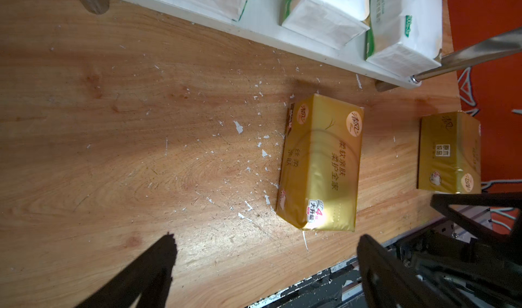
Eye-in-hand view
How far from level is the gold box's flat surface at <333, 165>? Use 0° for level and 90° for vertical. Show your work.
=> Normal (right, down, forward): [0.30, -0.01, -0.95]
Up: [0.37, 0.01, -0.93]
Result: 4°
